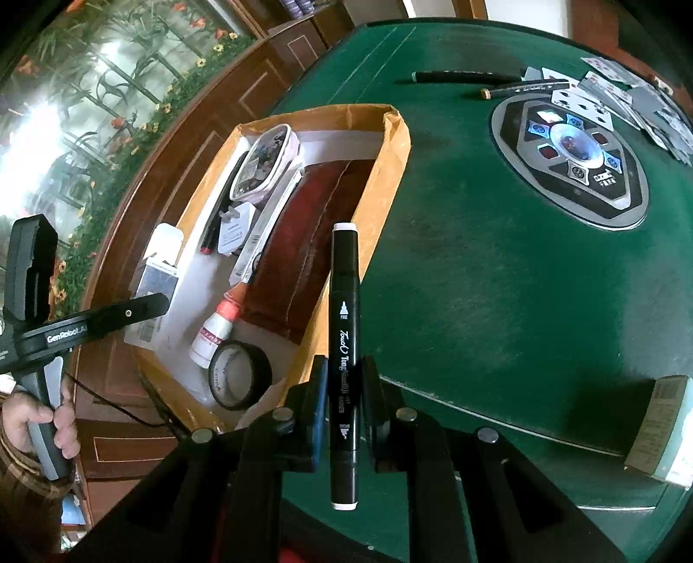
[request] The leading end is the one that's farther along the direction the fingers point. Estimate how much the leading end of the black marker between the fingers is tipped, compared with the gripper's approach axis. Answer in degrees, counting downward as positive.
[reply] -61
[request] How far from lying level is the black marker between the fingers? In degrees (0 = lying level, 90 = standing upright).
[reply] 4°
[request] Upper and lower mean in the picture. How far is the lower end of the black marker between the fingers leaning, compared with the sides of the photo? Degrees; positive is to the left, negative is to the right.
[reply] 0
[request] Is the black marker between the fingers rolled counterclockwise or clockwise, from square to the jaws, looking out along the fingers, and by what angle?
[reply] 0°
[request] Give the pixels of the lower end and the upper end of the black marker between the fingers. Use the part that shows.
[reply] 344,509 and 344,223
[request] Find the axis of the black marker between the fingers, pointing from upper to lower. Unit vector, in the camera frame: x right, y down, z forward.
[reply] x=0.00, y=0.96, z=-0.28
